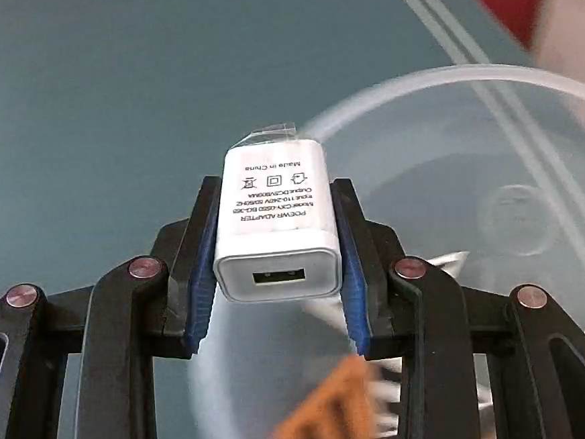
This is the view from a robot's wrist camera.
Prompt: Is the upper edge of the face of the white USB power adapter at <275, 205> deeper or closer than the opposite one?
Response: Deeper.

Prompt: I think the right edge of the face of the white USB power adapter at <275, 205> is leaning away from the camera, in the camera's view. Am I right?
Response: No.

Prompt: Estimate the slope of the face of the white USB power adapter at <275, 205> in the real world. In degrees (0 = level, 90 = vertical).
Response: 12 degrees.

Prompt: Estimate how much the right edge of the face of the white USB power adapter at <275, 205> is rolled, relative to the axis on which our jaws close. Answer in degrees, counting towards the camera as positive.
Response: 9

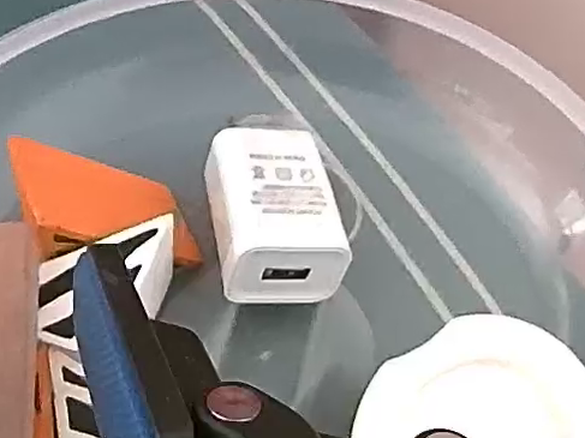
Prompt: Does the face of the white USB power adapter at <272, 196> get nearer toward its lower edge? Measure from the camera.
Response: Yes.

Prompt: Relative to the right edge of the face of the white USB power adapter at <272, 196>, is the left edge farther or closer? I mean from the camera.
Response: Closer.

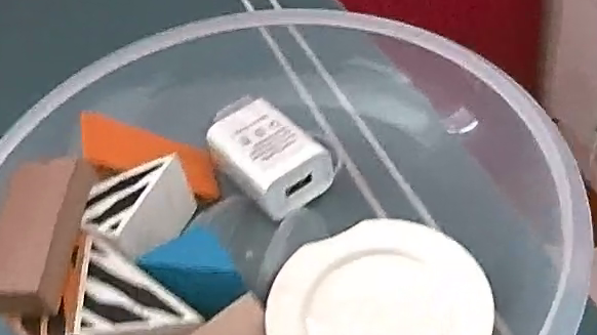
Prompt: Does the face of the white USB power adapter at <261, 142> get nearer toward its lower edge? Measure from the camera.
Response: Yes.

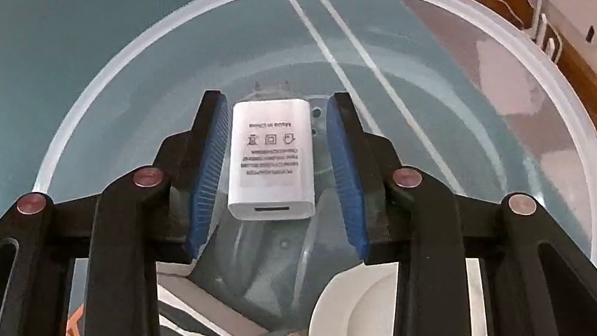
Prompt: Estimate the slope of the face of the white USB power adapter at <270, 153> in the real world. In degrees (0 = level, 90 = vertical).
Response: 9 degrees.

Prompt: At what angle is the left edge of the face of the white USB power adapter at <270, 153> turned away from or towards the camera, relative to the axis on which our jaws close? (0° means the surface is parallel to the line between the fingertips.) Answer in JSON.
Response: {"direction": "away", "degrees": 10}

